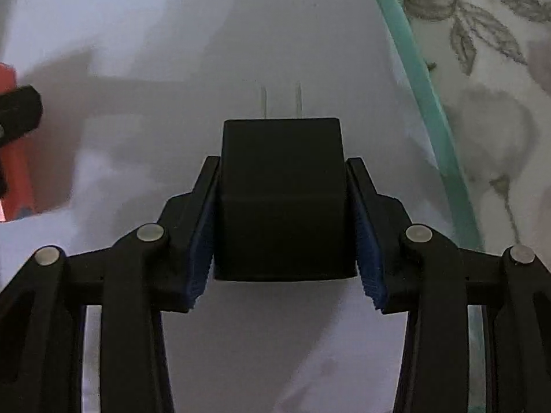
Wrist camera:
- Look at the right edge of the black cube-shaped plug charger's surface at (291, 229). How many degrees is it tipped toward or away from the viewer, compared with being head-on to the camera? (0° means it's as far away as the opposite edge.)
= Away by 3°
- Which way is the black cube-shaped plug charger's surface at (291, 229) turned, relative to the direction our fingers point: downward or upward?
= Up
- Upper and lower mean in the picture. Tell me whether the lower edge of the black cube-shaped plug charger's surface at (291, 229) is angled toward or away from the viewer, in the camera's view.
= Away
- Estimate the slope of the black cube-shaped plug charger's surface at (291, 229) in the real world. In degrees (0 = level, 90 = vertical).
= 20°
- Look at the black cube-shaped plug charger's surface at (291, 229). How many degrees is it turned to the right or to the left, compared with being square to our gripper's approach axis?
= Right by 1°
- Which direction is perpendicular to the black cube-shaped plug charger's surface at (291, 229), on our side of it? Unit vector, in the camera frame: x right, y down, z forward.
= [0.01, 0.29, -0.96]
